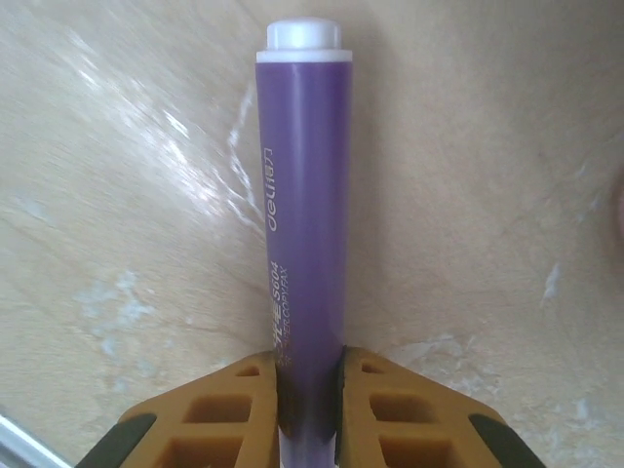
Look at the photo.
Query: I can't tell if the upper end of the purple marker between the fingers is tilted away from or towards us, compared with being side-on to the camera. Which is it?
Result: towards us
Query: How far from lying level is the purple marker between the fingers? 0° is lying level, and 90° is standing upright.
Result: 2 deg
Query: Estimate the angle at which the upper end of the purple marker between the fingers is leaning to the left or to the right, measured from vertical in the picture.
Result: 0 deg
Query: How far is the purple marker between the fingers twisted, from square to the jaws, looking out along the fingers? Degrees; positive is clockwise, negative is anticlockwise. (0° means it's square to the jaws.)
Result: 1
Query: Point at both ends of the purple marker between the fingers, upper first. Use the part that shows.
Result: 307,18 and 305,467
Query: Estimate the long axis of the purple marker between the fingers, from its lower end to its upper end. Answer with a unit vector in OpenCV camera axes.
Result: (0.01, -0.93, -0.38)
